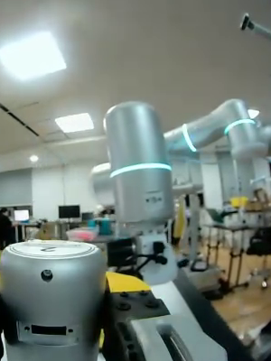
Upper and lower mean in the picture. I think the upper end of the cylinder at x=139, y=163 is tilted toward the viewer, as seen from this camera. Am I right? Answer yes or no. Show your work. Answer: Ends: upper x=127, y=102; lower x=146, y=226
Axis, lower to upper (right, down, forward): x=-0.11, y=-0.98, z=0.16
Result: no
